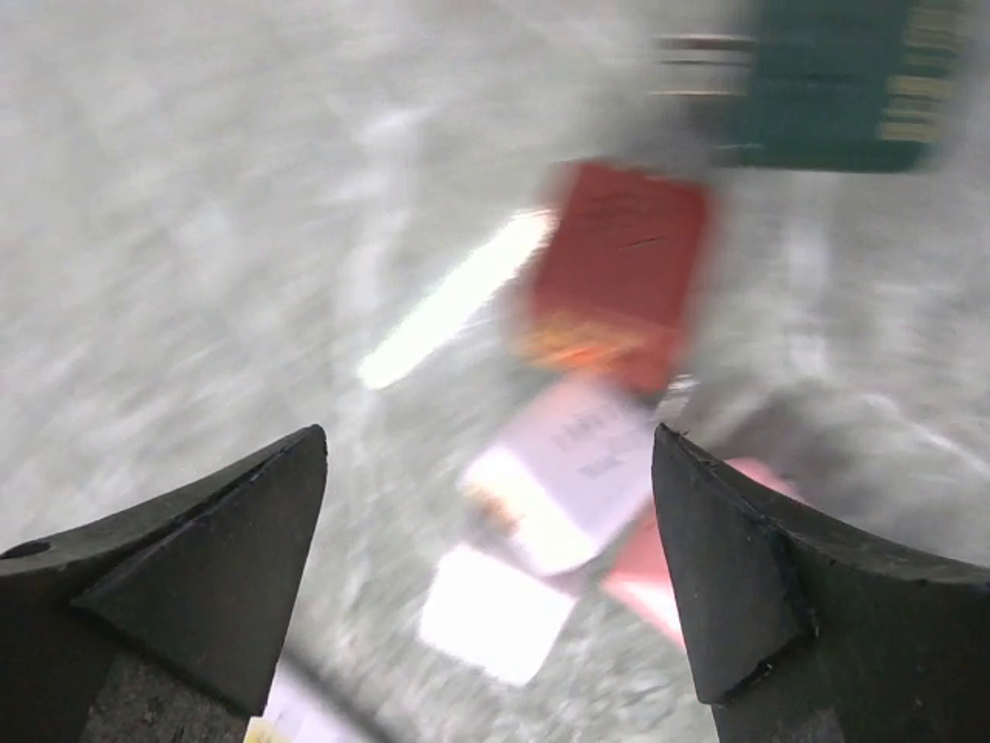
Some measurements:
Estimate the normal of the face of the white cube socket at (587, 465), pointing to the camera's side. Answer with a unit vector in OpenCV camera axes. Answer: [0.11, -0.25, -0.96]
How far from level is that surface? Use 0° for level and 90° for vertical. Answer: 45 degrees.
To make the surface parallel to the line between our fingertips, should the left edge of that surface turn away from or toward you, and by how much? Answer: Turn it away from me by 8 degrees.
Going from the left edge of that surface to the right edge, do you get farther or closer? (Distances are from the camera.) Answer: Farther.
